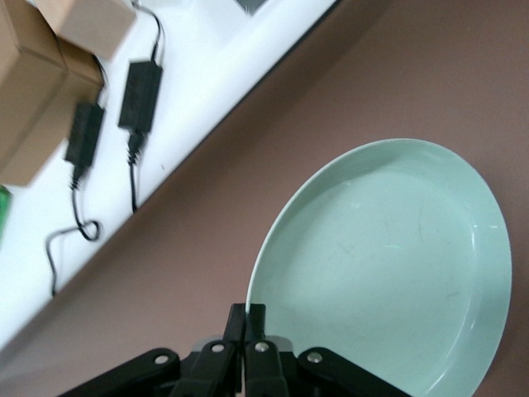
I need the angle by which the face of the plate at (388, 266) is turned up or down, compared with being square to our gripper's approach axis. 0°
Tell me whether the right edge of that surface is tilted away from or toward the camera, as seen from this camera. away from the camera
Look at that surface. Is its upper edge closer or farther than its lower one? closer
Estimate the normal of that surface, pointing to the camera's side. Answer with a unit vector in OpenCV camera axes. [0.29, 0.07, -0.95]
